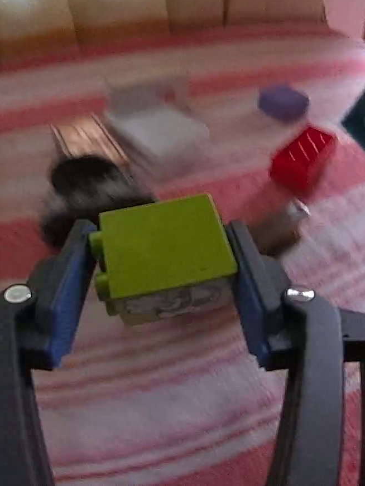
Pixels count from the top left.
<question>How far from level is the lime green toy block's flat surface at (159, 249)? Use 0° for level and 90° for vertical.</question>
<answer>11 degrees.</answer>
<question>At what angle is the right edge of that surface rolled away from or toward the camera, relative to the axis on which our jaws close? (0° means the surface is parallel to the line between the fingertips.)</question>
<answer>3 degrees toward the camera.</answer>
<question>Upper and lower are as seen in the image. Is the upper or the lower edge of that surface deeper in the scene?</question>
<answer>The upper edge.</answer>
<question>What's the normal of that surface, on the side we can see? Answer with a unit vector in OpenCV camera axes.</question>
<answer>[0.01, -0.47, -0.88]</answer>
